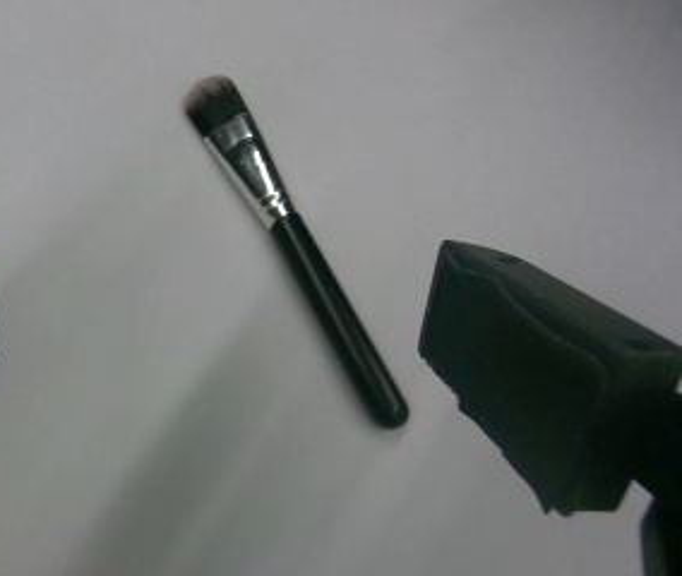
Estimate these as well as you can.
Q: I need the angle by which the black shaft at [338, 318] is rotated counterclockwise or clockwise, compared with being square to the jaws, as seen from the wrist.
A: CCW by 28°
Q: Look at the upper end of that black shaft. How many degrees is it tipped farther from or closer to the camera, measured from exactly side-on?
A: Farther by 10°
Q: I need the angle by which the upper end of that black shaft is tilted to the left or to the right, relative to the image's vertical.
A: Left by 29°
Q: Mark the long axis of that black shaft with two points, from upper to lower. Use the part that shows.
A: [283, 217] and [397, 427]
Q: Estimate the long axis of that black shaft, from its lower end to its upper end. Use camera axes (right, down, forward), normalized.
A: (-0.46, -0.86, 0.22)
